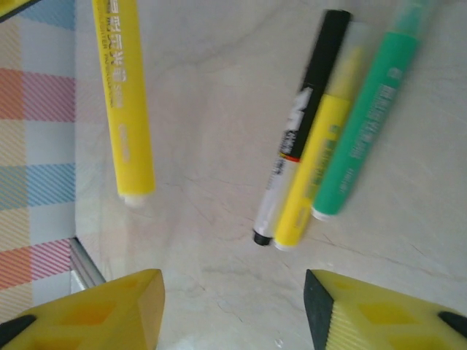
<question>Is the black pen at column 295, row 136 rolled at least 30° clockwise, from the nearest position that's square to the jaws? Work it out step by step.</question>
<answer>Ends: upper column 338, row 9; lower column 257, row 244
Axis, lower to upper (right, down, forward): [0.25, -0.90, -0.34]
Fingers: [-0.01, -0.44, 0.90]
Result: No.</answer>
